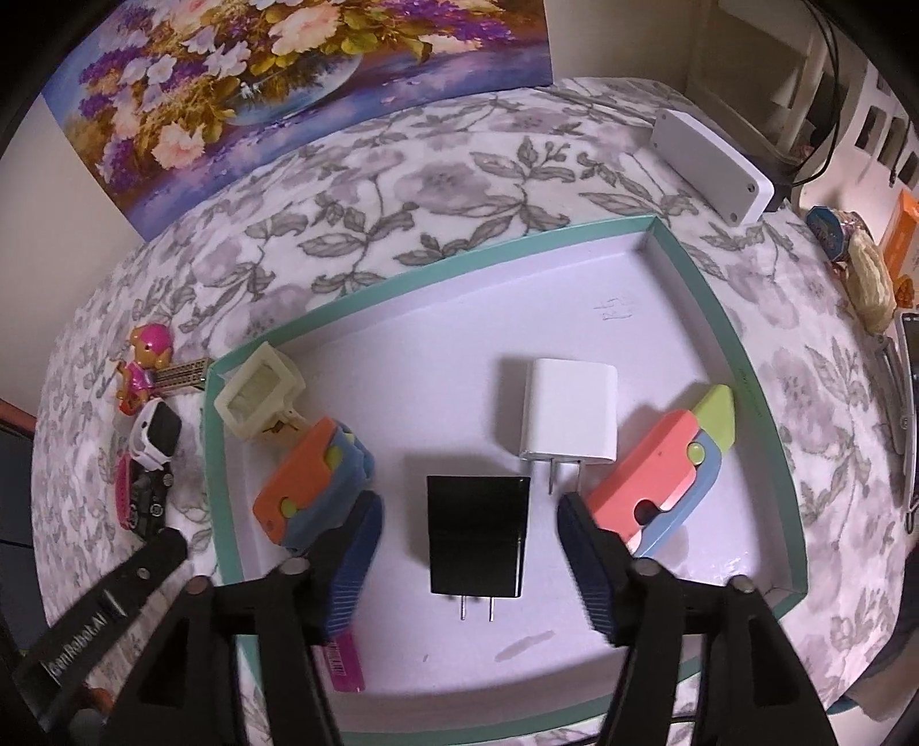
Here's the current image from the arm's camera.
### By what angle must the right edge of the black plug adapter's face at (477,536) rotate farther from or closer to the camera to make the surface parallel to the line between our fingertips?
turn it 10° farther from the camera

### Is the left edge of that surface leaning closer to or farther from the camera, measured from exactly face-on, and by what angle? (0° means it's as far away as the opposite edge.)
8° farther

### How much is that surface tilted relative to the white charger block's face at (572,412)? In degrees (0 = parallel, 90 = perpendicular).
6°

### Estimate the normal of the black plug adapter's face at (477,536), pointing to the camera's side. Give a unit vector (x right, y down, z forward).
x=-0.18, y=-0.27, z=-0.95

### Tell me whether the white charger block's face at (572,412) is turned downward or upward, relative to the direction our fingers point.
up

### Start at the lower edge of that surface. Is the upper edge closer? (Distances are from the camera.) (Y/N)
N

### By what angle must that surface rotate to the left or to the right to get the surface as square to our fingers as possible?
turn it 8° right

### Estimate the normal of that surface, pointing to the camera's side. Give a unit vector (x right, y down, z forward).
x=-0.13, y=-0.35, z=-0.93

